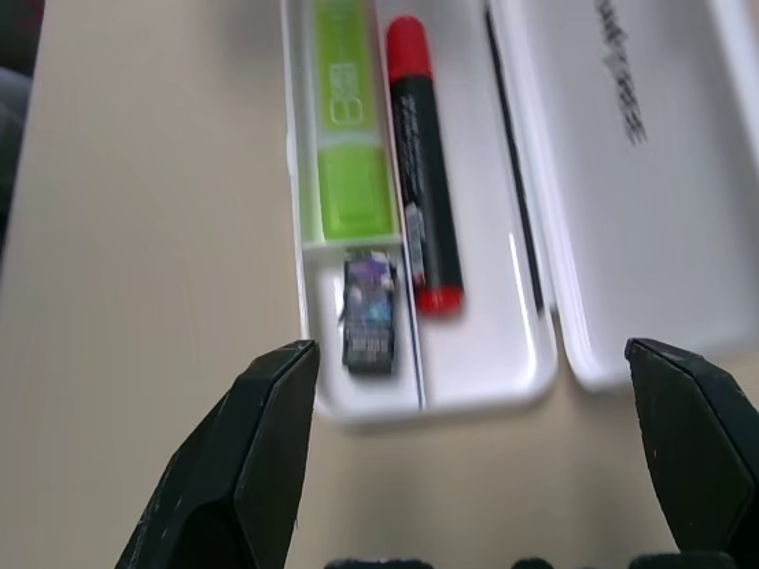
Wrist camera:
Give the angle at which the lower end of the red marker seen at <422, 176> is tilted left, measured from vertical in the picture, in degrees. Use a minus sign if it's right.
-8
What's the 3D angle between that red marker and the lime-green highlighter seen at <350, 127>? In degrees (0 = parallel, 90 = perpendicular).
1 degree.
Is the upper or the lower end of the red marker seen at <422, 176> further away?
The upper end.
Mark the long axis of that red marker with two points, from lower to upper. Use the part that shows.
<441, 315> and <401, 17>
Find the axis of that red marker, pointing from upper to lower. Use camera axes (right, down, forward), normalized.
(0.10, 0.94, -0.33)
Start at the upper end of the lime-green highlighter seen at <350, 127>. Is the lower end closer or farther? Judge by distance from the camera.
Closer.
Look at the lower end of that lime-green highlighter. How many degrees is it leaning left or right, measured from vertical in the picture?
Right by 5 degrees.
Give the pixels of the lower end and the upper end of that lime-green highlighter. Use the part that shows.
<359, 238> and <339, 0>
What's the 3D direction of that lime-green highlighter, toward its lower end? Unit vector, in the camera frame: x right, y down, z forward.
(0.08, 0.94, -0.33)
